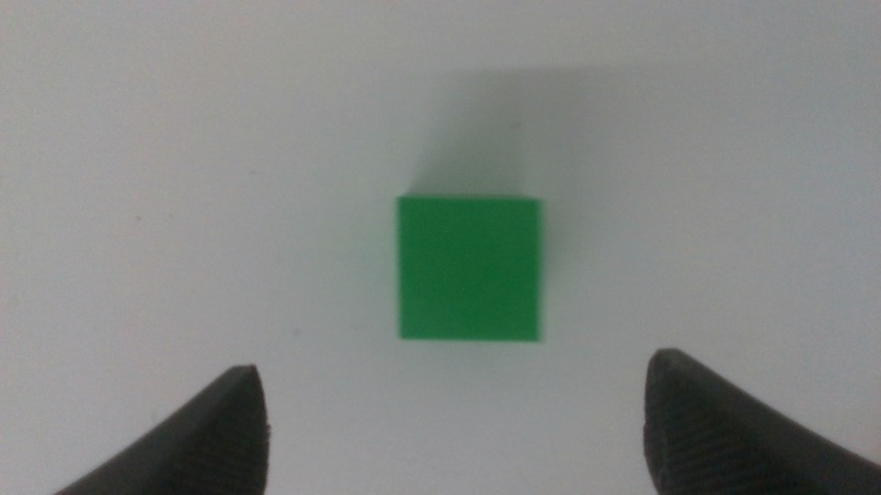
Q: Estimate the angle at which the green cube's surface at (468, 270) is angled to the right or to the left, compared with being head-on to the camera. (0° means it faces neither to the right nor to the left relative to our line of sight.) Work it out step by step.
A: Normal (right, down, forward): (-0.05, 0.13, -0.99)
Result: 1 degree left
